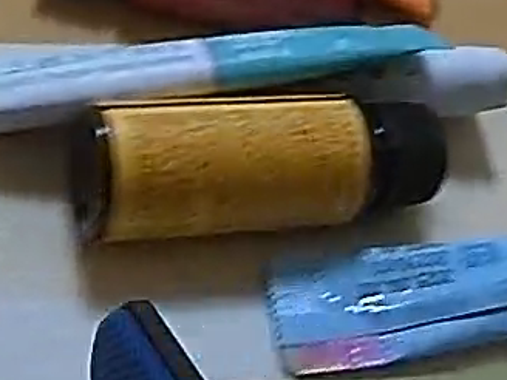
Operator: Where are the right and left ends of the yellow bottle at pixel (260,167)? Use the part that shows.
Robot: (449,148) and (68,183)
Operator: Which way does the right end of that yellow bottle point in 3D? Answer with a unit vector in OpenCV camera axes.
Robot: x=0.90, y=-0.07, z=0.42
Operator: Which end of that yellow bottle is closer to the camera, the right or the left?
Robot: Left
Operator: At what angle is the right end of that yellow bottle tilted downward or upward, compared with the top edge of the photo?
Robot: Up by 5°
